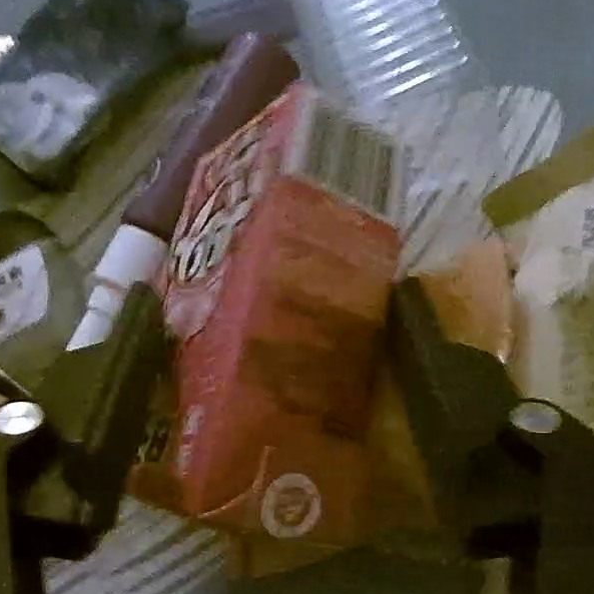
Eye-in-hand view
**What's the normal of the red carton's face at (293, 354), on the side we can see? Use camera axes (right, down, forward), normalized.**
[0.54, -0.15, -0.83]

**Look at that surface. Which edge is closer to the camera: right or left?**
The left edge

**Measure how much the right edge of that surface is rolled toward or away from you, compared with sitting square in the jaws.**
Away from me by 30°

